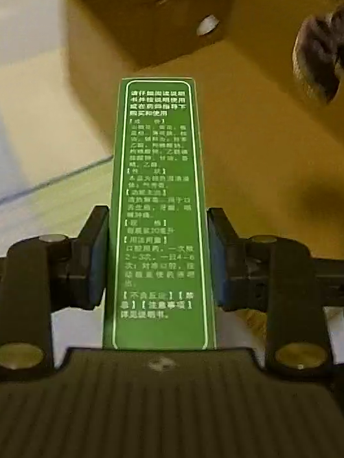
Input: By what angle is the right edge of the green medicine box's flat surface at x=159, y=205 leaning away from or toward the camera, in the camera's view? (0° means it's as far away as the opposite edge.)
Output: 1° away from the camera
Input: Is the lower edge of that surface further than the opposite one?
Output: no
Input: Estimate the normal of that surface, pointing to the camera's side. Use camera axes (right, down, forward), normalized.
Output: x=0.03, y=-0.51, z=-0.86
